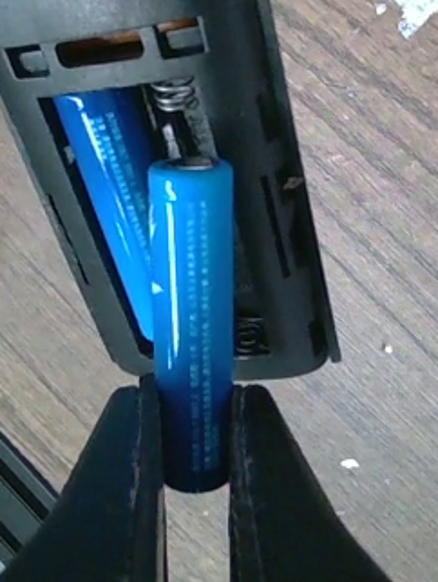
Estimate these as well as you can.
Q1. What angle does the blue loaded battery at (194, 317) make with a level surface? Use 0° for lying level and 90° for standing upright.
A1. 2 degrees

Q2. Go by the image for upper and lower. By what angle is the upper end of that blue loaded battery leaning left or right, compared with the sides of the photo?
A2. 1 degree left

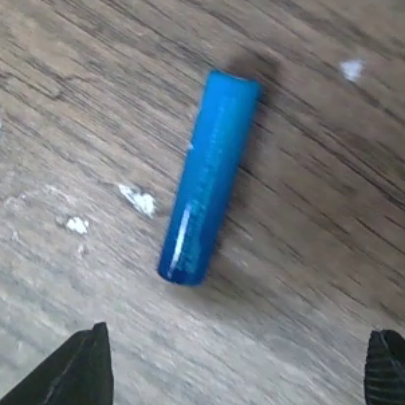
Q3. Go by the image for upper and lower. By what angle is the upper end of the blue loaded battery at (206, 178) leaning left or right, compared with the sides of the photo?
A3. 15 degrees right

